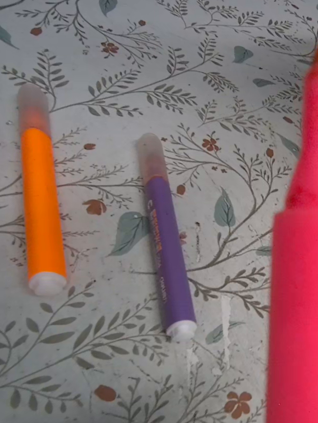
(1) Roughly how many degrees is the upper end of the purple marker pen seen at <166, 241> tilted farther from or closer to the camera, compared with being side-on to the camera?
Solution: farther by 38°
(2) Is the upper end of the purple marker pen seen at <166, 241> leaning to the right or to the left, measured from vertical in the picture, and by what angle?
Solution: left by 10°
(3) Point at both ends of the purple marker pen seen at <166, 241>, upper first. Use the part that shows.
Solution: <147, 133> and <184, 341>
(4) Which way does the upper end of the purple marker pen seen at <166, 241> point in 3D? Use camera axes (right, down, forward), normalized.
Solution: x=-0.11, y=-0.77, z=0.63
